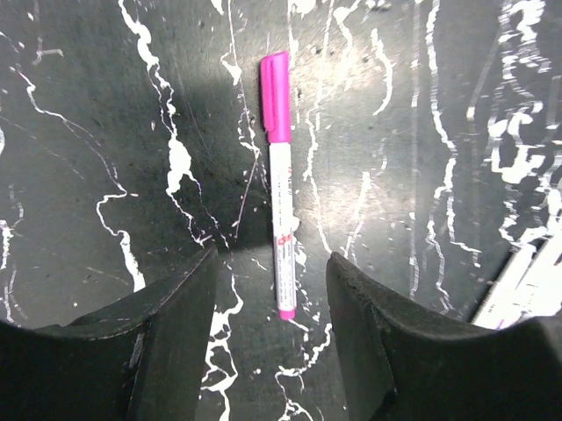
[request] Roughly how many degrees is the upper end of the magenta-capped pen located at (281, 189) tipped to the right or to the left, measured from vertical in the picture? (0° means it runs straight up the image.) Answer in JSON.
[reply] {"direction": "left", "degrees": 3}
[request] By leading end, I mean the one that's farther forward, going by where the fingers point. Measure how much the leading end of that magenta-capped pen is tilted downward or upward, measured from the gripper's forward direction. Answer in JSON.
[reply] {"direction": "up", "degrees": 59}
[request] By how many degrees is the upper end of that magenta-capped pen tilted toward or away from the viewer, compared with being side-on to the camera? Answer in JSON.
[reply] {"direction": "toward", "degrees": 17}
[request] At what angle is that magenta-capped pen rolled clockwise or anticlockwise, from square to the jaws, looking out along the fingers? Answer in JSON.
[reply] {"direction": "anticlockwise", "degrees": 4}
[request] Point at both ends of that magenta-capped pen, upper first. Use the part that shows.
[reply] (274, 52) and (288, 319)
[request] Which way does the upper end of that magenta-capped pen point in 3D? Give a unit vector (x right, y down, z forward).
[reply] [-0.05, -0.95, -0.31]
